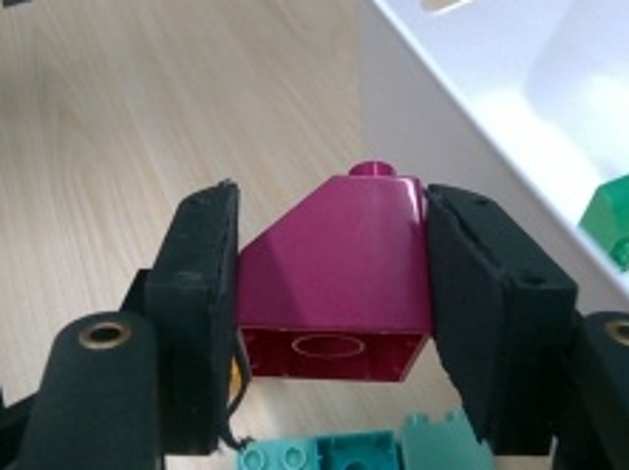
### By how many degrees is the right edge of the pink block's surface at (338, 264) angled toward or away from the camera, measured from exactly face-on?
Away from the camera by 3 deg.

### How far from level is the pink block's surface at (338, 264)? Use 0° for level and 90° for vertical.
7 deg.

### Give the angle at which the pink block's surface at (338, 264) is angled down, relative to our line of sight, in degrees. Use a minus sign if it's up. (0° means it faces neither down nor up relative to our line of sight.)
-20

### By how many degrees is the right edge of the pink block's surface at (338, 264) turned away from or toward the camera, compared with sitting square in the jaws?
Toward the camera by 3 deg.

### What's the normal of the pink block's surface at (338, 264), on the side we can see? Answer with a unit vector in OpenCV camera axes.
(0.01, -0.39, -0.92)

